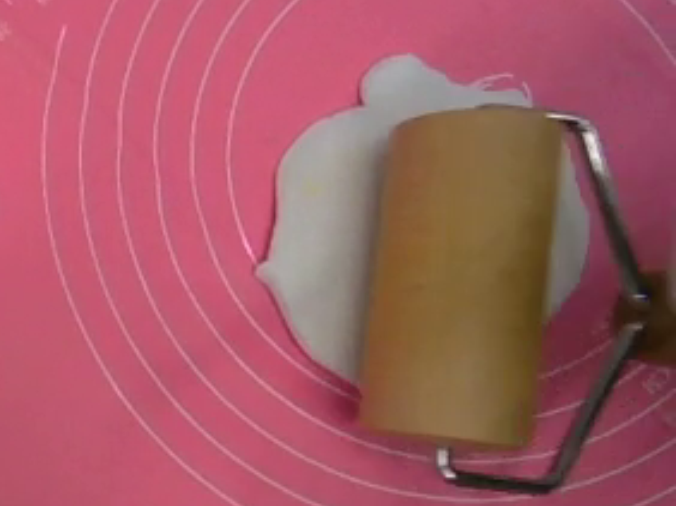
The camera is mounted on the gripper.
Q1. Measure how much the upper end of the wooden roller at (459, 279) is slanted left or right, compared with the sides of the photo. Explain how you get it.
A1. Ends: upper (473, 109); lower (445, 445)
Result: Right by 5°.

